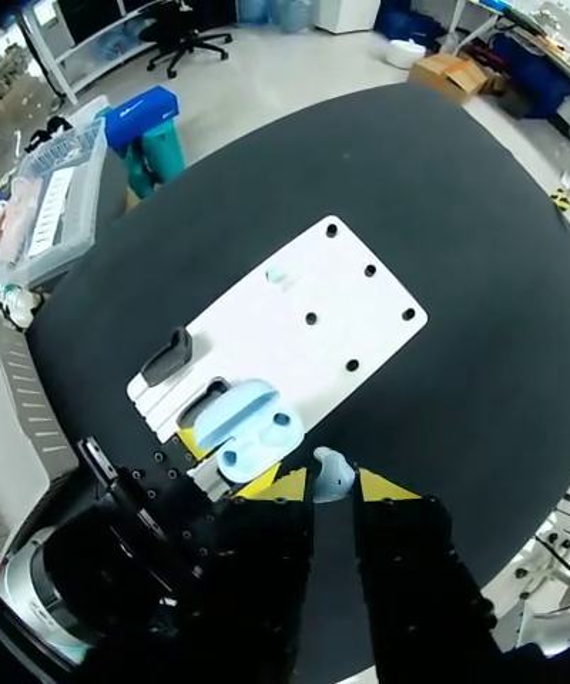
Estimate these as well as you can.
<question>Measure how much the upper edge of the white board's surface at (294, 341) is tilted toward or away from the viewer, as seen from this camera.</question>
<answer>9 deg away from the viewer</answer>
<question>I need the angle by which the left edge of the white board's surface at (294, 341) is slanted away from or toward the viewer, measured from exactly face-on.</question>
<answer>1 deg away from the viewer</answer>
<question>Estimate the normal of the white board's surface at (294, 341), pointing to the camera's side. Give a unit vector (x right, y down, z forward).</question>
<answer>(-0.05, -0.15, -0.99)</answer>
